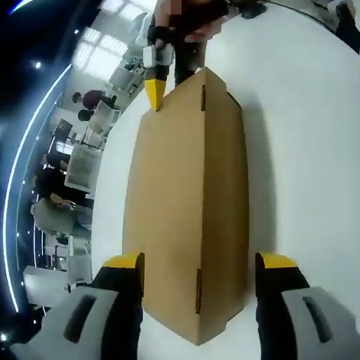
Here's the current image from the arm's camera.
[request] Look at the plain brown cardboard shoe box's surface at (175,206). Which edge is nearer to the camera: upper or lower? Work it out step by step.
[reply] Normal (right, down, forward): [-0.75, -0.24, -0.62]
Result: lower
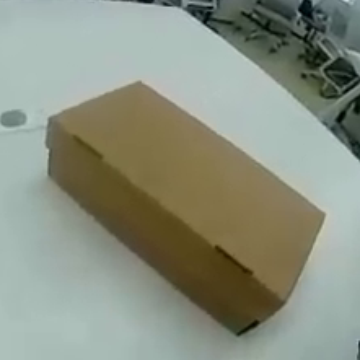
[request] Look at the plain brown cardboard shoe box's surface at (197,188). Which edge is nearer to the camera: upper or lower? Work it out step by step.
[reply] Normal (right, down, forward): [0.33, -0.68, -0.65]
Result: lower
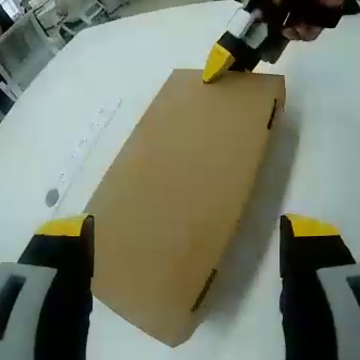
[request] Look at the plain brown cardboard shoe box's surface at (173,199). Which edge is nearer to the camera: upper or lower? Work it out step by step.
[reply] Normal (right, down, forward): [-0.34, -0.41, -0.85]
Result: lower
